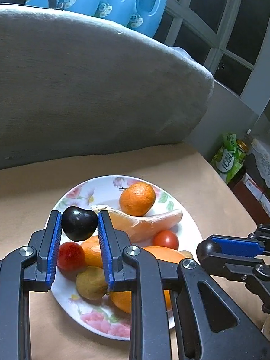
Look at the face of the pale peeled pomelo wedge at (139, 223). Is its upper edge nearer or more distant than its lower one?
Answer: nearer
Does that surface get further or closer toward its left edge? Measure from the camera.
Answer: closer
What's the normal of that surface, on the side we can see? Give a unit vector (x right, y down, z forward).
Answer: (0.45, 0.29, -0.84)
